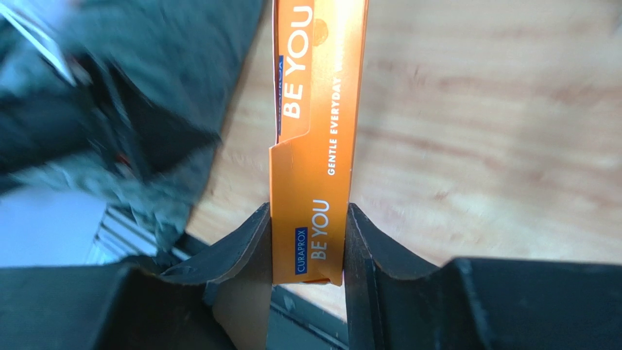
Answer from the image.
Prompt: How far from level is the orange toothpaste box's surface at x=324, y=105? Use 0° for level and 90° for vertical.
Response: 34°

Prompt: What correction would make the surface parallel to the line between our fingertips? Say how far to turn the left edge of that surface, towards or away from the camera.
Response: turn it towards the camera by 6°

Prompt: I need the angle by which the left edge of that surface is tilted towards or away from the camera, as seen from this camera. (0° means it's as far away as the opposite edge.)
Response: away from the camera by 4°

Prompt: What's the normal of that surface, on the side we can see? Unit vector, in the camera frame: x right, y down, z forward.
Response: x=-0.11, y=0.27, z=-0.96

